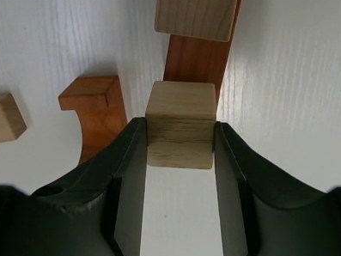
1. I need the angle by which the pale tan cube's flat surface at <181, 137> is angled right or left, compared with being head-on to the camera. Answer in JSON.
{"direction": "left", "degrees": 6}
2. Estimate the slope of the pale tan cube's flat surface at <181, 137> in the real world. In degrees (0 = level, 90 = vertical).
1°
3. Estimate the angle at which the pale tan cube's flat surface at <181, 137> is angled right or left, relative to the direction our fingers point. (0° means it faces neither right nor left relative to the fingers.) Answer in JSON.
{"direction": "left", "degrees": 5}
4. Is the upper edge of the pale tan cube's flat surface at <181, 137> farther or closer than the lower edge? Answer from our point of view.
Closer
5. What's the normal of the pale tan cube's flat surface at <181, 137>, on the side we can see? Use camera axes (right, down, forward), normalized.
x=-0.11, y=0.49, z=-0.86
